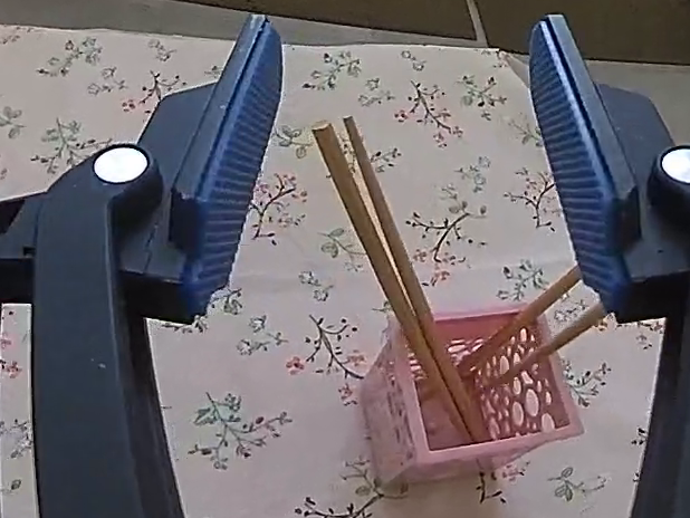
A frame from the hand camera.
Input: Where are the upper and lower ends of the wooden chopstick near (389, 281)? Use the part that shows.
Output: (320, 123) and (464, 433)
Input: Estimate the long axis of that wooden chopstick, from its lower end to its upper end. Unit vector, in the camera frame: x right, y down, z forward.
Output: [-0.34, -0.77, -0.54]
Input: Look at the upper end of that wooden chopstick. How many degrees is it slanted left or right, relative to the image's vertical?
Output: Left by 25°
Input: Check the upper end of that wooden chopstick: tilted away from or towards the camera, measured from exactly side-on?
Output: Towards
